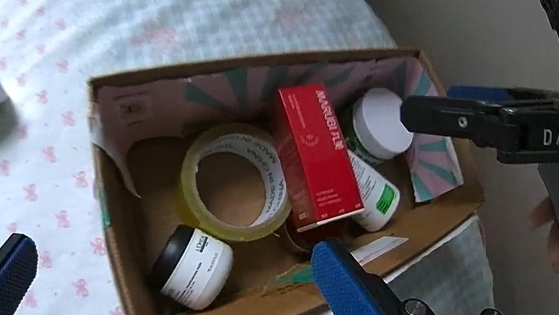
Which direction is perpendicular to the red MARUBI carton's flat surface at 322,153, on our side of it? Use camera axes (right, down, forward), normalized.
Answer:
(0.29, -0.31, -0.91)
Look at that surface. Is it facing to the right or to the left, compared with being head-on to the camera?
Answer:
right
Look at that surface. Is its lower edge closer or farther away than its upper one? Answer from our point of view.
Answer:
closer
